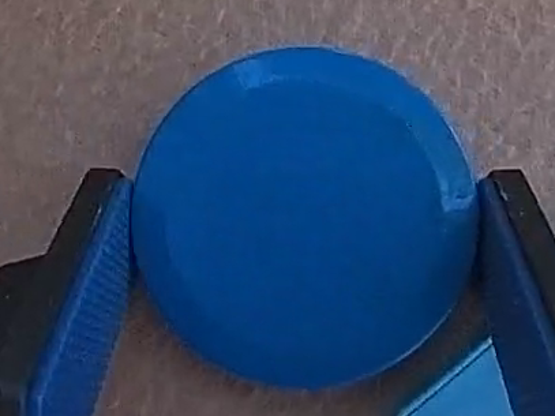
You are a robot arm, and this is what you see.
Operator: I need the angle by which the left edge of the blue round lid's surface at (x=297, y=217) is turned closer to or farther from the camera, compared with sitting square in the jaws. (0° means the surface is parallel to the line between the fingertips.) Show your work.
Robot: Normal (right, down, forward): x=-0.08, y=0.10, z=-0.99
Line between the fingertips: x=1.00, y=0.01, z=-0.02
Result: farther from the camera by 3°
